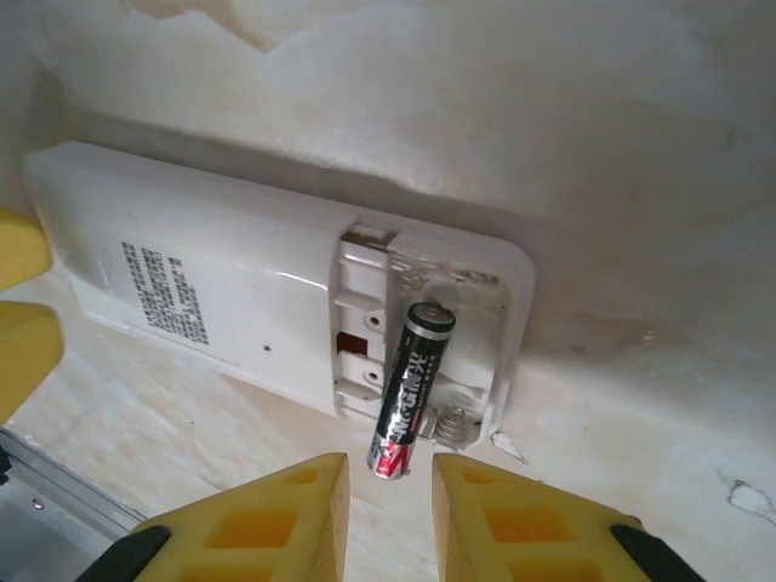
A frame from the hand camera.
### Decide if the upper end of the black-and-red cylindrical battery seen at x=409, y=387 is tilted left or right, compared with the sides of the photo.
Right

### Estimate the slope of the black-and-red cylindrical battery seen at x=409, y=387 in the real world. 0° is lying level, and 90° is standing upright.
9°

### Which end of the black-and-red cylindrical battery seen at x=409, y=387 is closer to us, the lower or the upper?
Upper

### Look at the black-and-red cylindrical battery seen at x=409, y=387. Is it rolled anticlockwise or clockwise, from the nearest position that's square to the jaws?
Clockwise

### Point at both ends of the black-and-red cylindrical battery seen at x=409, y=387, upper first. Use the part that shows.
x=434, y=301 and x=383, y=478

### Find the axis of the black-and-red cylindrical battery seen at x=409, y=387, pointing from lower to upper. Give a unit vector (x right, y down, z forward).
[0.20, -0.86, -0.47]

